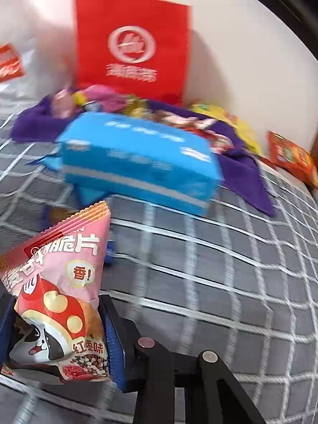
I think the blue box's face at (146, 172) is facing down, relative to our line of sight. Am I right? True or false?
True.
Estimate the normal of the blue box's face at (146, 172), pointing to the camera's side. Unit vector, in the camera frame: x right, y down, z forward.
[-0.09, 0.69, -0.72]
